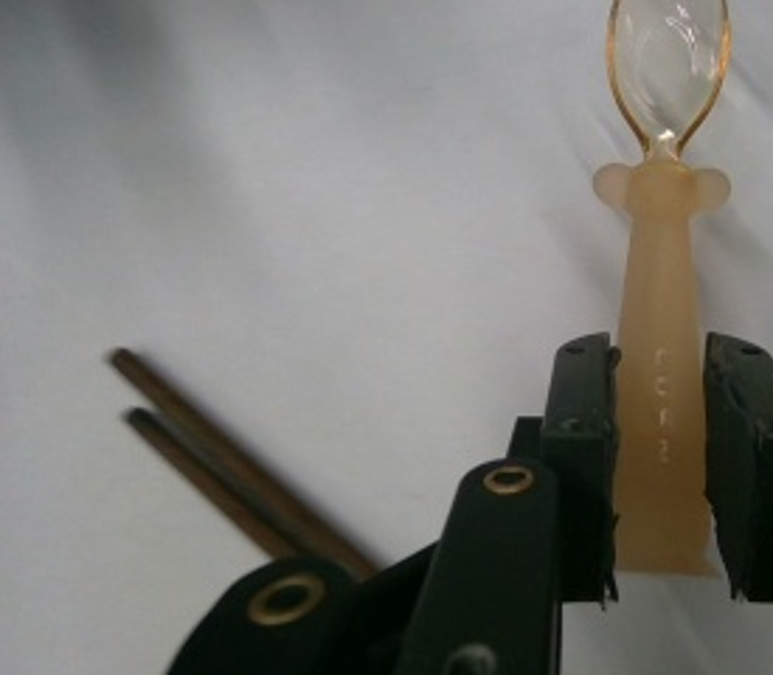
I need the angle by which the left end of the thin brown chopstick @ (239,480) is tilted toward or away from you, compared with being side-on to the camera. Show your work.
Ends: left (100,361); right (363,586)
Axis, right to left (right, down, forward): (-0.70, -0.52, 0.49)
Result: 32° away.
